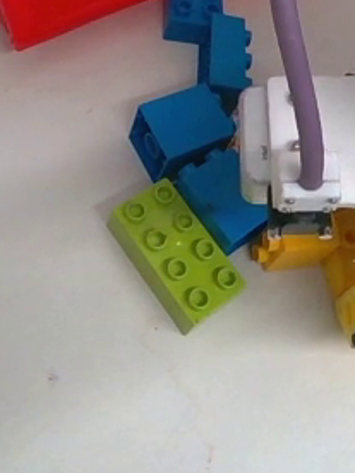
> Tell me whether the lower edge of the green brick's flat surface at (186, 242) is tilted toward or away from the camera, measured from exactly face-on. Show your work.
Normal (right, down, forward): (0.11, -0.27, -0.96)
Result: Toward
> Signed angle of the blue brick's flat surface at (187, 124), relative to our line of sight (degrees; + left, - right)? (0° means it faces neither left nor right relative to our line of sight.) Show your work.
Normal (right, down, forward): (0.21, -0.36, -0.91)
Result: -15
